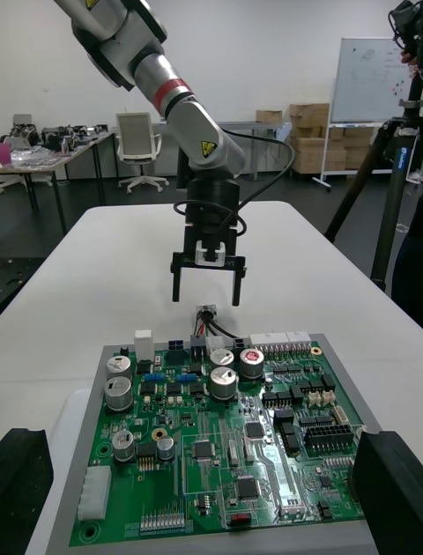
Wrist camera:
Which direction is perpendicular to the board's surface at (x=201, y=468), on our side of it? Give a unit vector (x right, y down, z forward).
x=0.00, y=-0.88, z=-0.47
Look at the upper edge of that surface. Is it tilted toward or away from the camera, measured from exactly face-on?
Away
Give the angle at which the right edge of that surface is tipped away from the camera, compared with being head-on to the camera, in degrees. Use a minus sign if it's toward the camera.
-1
